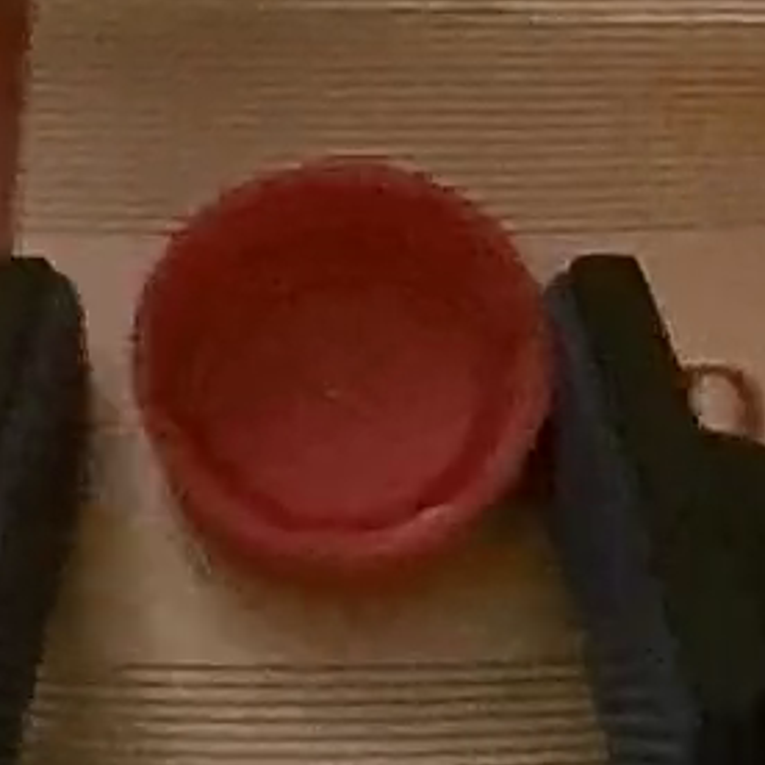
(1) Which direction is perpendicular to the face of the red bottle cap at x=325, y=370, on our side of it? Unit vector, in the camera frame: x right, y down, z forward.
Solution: [-0.06, -0.09, -0.99]
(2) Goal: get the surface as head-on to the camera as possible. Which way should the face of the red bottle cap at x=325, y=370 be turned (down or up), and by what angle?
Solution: Turn it down by 6 deg
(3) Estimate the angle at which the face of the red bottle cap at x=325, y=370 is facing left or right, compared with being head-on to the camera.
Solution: Left by 5 deg
